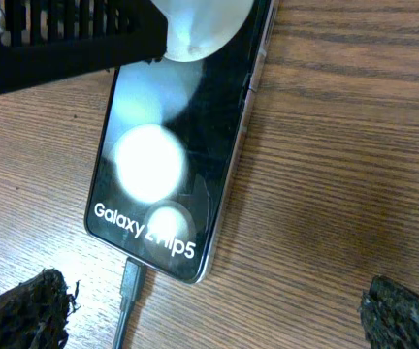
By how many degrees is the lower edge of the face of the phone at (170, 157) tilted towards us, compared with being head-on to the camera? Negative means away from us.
6
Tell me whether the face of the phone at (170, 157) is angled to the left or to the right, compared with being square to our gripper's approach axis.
To the left
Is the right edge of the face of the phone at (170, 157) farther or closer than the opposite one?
Closer
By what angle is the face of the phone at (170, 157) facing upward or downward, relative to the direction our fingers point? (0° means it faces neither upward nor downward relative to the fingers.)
27° upward
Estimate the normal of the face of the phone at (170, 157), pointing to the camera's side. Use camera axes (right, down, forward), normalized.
(-0.45, -0.04, -0.89)
